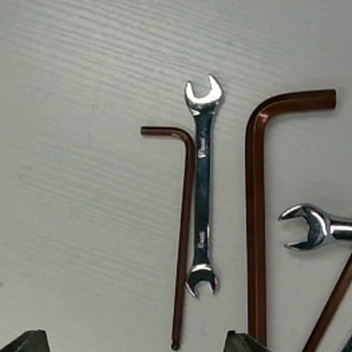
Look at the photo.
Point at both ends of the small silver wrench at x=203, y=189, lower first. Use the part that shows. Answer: x=201, y=296 and x=204, y=75
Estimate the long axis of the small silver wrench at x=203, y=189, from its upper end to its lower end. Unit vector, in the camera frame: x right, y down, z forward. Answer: x=0.00, y=0.99, z=-0.10
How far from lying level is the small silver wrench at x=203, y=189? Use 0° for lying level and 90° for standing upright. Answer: 0 deg
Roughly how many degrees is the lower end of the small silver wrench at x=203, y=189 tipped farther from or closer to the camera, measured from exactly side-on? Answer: 5 deg closer
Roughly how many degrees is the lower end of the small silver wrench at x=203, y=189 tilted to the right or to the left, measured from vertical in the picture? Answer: 1 deg left
